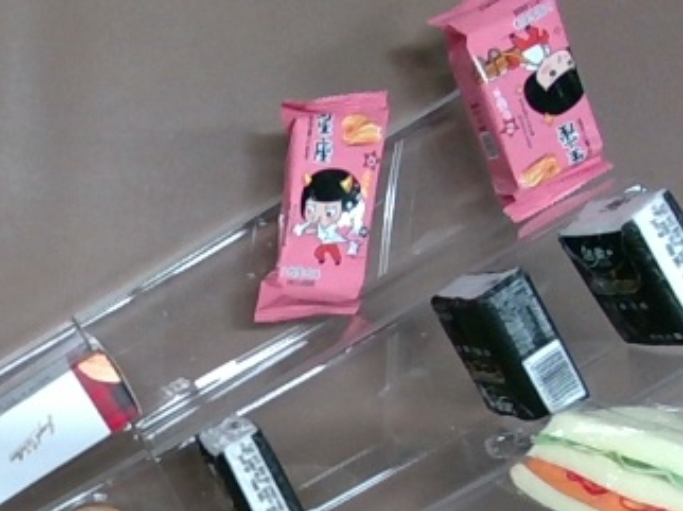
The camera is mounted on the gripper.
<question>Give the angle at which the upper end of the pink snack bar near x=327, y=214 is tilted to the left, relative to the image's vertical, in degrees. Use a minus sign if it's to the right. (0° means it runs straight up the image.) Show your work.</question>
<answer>Ends: upper x=338, y=94; lower x=317, y=325
Result: -5</answer>
